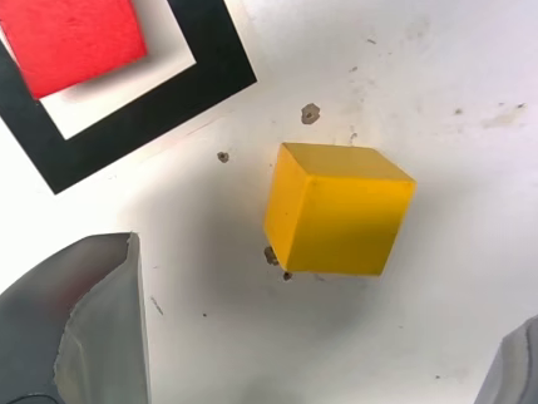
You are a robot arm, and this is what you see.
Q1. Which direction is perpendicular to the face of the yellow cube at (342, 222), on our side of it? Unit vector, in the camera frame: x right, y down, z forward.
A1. [0.19, 0.38, -0.91]

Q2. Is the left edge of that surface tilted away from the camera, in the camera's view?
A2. No

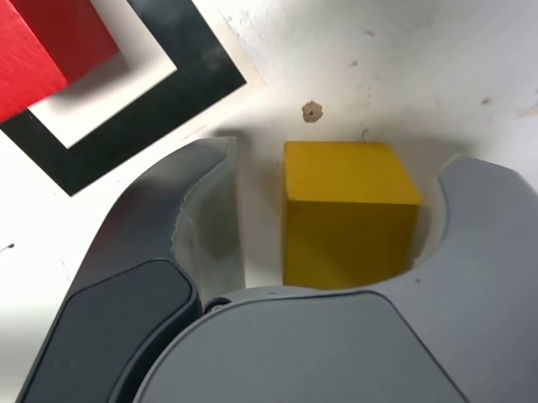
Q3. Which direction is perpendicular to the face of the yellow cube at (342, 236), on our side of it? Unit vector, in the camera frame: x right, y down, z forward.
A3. [-0.11, 0.51, -0.85]

